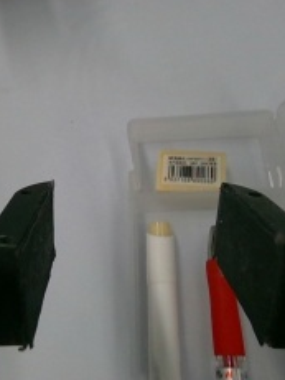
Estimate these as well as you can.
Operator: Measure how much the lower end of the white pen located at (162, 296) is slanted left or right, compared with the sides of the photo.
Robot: 2° right
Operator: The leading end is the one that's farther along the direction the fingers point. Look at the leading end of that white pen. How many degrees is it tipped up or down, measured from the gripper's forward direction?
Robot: 57° up
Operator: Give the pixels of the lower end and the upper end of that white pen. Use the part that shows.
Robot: (165, 379) and (160, 222)
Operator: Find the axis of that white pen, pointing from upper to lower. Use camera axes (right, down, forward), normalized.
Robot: (0.02, 0.97, -0.24)
